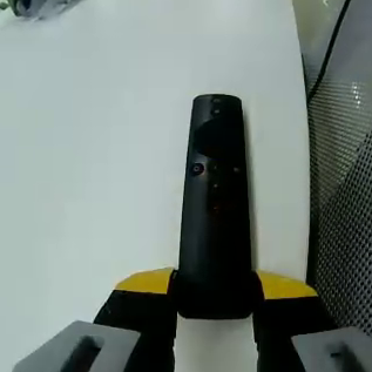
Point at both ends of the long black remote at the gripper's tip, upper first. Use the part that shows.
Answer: [216, 94] and [214, 318]
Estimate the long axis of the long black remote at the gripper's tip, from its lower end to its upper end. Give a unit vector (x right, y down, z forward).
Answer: x=0.07, y=-0.92, z=0.40
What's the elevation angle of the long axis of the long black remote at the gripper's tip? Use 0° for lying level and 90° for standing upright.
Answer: 3°
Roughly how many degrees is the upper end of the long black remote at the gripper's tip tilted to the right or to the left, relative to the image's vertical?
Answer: 1° to the right
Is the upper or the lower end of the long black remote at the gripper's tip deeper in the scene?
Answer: the upper end
